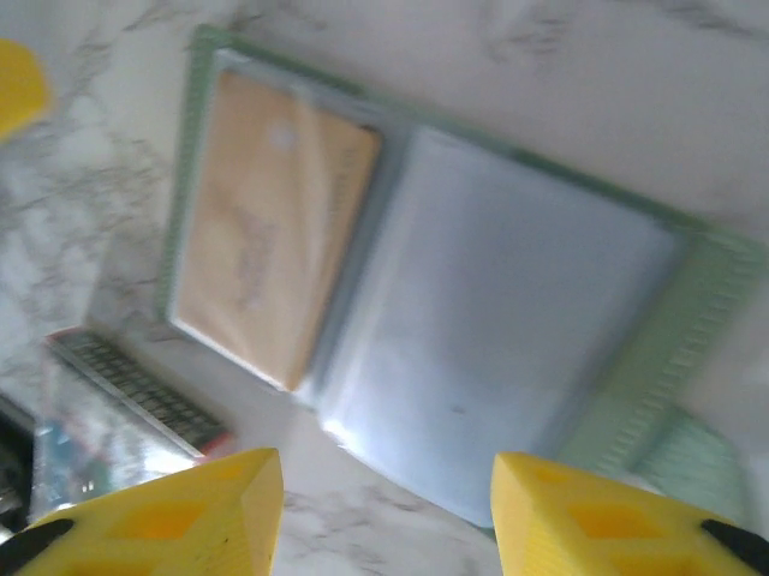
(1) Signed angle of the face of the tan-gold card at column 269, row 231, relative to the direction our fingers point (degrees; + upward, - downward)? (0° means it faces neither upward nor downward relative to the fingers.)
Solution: 10
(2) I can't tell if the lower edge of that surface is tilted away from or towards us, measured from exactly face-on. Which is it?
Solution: Away.
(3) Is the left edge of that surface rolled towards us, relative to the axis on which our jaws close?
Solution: Nope.
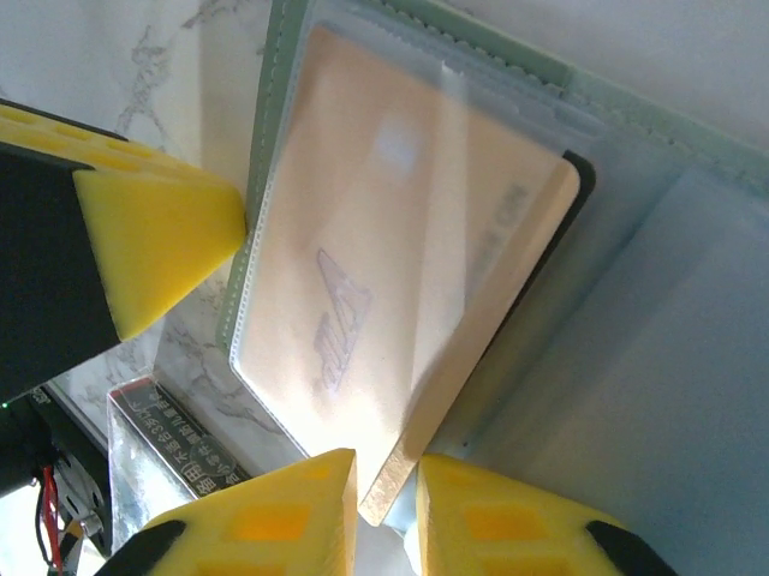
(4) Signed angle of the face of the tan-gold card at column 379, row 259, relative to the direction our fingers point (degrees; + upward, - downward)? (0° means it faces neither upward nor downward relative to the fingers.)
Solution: 8
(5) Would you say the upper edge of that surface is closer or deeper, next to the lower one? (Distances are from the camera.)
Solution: Closer.
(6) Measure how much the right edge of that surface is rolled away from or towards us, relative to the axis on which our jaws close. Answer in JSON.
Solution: {"direction": "towards", "degrees": 38}
